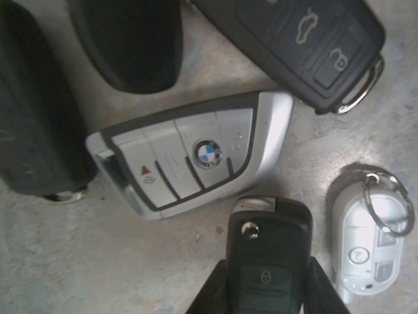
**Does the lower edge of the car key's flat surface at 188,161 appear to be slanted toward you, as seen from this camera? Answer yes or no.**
no

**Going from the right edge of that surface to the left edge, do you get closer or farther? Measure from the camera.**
farther

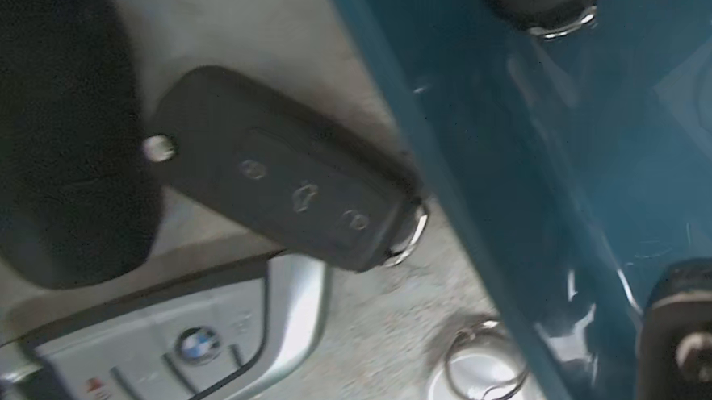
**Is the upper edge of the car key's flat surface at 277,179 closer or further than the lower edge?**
closer

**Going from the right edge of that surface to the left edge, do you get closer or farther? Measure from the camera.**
farther

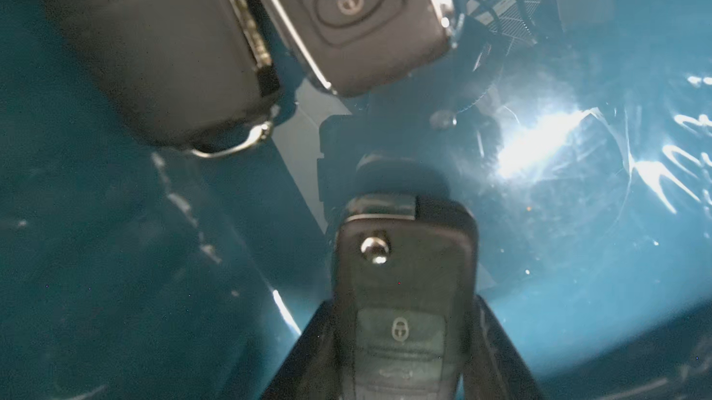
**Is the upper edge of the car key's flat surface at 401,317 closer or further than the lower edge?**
closer

